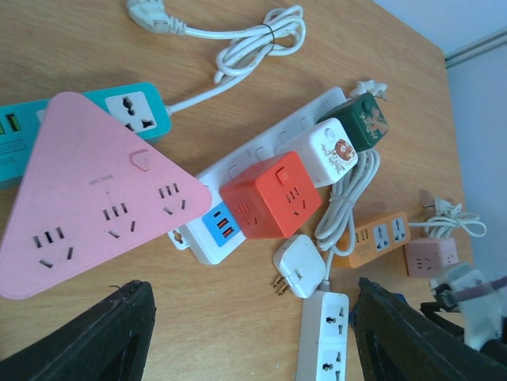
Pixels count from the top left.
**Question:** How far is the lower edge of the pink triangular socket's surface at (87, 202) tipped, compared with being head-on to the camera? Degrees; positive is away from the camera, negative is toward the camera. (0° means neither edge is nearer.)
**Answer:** -7

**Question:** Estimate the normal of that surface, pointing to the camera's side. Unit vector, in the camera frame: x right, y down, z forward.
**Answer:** x=0.59, y=-0.15, z=-0.80

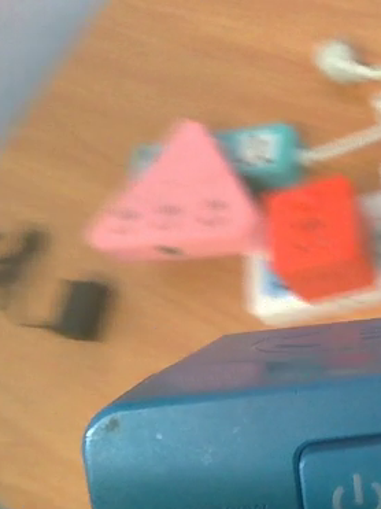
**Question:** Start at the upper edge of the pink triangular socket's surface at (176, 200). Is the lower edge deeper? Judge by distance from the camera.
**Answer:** no

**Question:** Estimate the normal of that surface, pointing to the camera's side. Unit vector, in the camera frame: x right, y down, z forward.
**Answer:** x=-0.53, y=-0.44, z=-0.72

